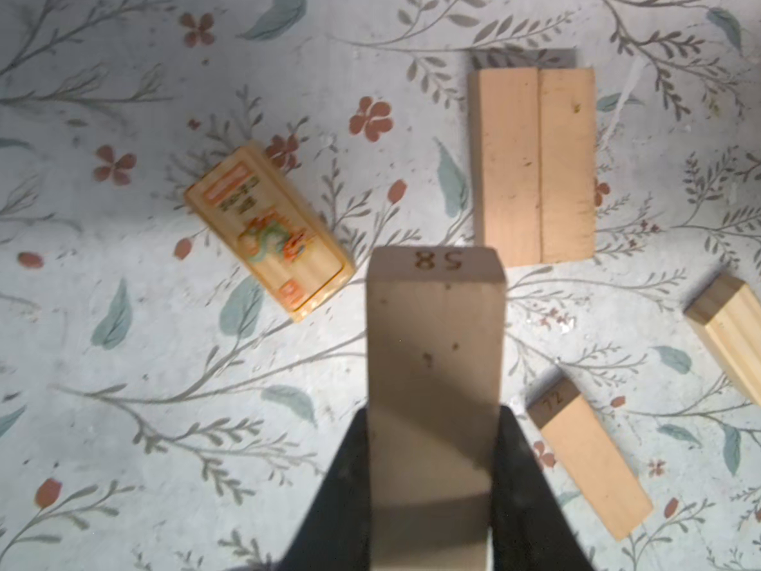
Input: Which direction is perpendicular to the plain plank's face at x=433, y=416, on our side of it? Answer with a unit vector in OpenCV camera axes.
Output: (-0.09, 0.45, -0.89)
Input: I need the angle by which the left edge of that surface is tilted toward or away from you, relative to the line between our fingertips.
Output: 0 degrees
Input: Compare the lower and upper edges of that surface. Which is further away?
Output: the lower edge
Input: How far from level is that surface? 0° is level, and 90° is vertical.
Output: 13 degrees
